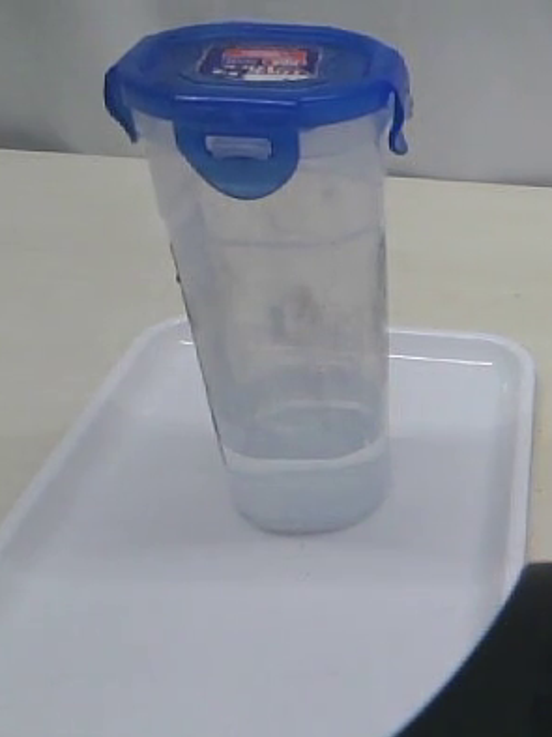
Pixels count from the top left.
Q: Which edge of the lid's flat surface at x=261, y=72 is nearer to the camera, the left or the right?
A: The right edge.
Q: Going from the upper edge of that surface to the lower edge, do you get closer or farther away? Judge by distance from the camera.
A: Closer.
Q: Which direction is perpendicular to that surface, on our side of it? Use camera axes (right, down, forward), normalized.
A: [-0.11, -0.81, -0.58]
